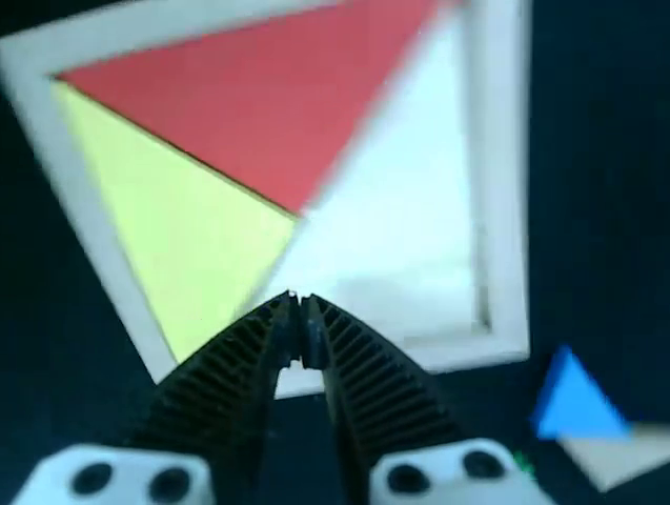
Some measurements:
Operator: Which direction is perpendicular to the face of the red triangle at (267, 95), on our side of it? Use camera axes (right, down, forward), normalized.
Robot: [0.03, 0.40, -0.91]
